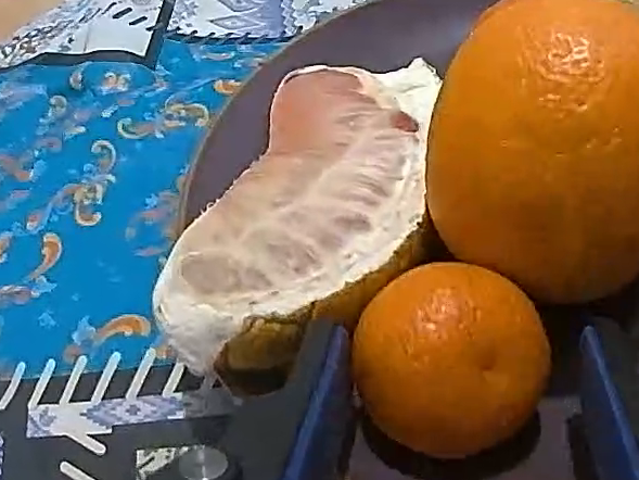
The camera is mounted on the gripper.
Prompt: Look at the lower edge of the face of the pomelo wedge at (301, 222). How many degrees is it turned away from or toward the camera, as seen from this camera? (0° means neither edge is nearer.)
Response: Toward the camera by 52 degrees

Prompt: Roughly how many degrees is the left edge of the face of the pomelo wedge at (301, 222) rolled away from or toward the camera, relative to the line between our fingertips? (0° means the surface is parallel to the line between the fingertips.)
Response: Away from the camera by 2 degrees

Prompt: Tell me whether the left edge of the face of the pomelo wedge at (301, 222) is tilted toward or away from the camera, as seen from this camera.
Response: Away from the camera

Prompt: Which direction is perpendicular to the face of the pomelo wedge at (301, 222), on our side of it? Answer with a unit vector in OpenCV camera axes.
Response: (-0.16, -0.76, -0.63)

